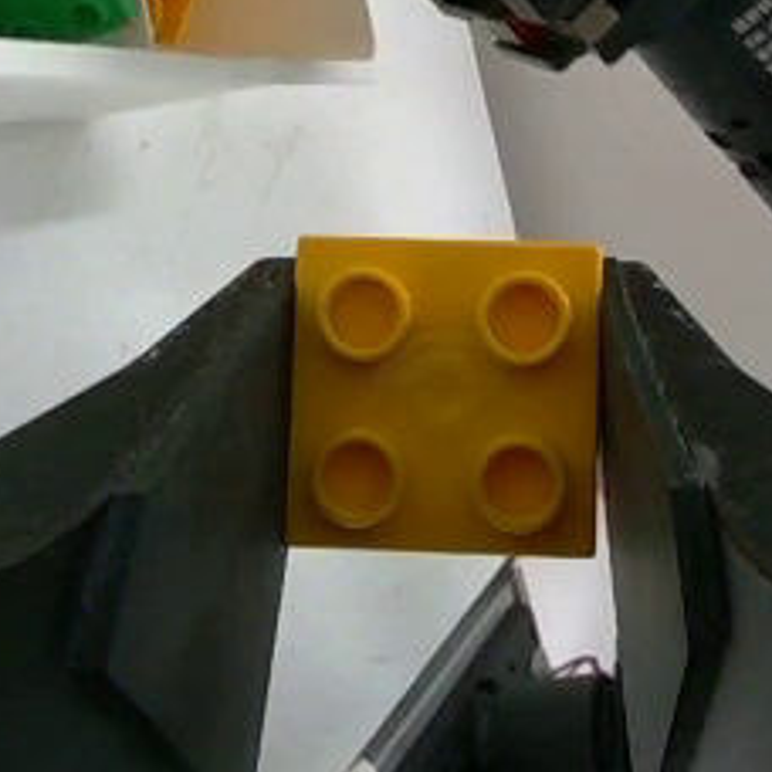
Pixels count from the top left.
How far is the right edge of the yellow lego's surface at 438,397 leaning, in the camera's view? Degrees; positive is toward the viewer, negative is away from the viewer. 2
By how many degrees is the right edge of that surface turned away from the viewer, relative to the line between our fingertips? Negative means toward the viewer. 2
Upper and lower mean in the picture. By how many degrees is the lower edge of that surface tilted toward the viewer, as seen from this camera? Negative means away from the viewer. -4
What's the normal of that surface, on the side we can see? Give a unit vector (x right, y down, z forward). x=-0.08, y=0.05, z=-1.00
